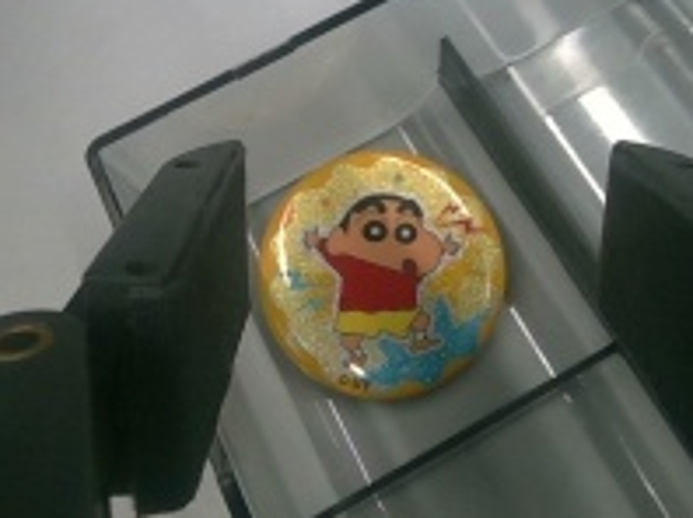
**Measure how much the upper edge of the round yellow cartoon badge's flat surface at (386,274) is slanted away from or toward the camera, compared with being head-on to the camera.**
2 degrees away from the camera.

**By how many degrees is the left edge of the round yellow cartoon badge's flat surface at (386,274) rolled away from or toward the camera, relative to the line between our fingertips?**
9 degrees away from the camera.

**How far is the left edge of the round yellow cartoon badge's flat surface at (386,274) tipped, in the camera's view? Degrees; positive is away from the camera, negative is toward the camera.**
5

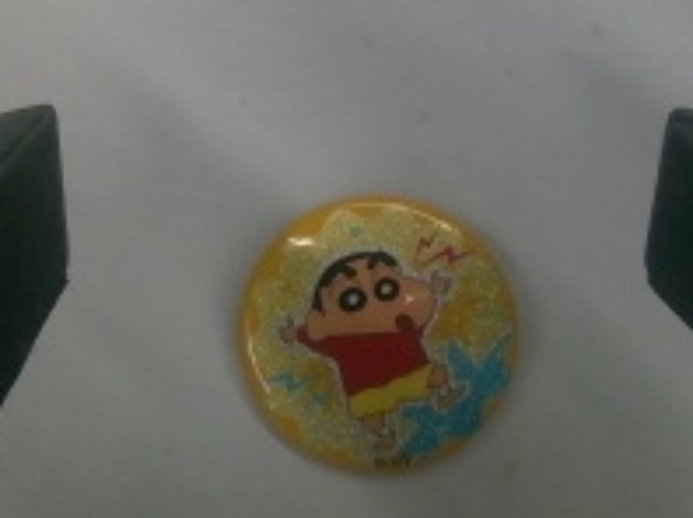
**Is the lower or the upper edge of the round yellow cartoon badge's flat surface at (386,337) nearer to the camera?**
The upper edge.

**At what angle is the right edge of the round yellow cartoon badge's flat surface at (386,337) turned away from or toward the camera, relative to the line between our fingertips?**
1 degree toward the camera.

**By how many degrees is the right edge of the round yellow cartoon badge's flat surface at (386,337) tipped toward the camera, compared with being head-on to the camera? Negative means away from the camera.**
-8

